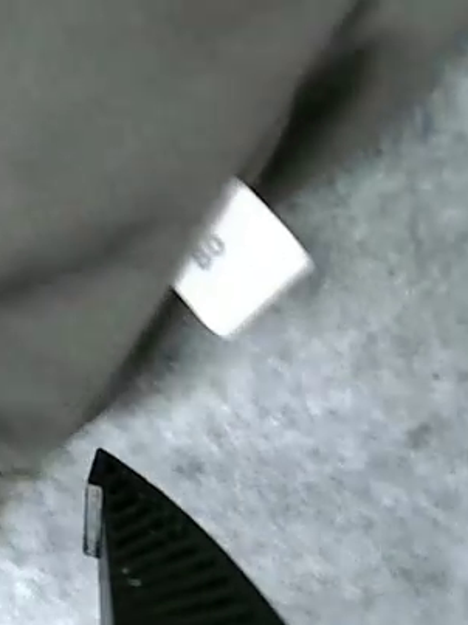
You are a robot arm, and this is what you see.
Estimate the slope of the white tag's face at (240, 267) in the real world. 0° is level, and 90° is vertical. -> 19 degrees.
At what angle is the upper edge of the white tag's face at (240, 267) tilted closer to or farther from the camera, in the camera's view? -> 6 degrees closer to the camera.
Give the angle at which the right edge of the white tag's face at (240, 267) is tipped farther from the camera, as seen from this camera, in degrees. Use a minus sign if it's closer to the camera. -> -4
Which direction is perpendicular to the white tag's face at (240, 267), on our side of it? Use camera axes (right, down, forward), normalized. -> x=-0.08, y=0.17, z=-0.98
